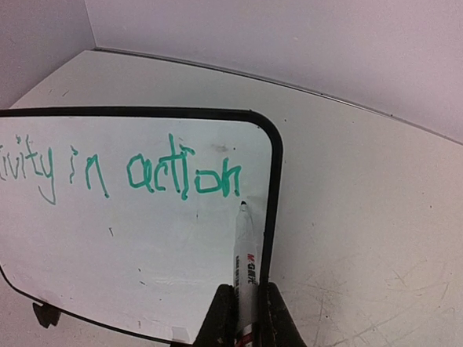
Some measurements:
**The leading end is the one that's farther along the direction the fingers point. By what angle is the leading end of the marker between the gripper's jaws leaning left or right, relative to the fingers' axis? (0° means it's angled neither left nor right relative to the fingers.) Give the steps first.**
Ends: upper (244,201); lower (248,346)
Axis, lower to upper (right, down, forward): x=0.03, y=-0.41, z=0.91
Fingers: x=0.04, y=-0.49, z=0.87
Result: left by 1 deg

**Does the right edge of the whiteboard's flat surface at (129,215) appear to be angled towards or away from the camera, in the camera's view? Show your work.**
Normal (right, down, forward): x=-0.14, y=0.35, z=-0.93
Result: towards

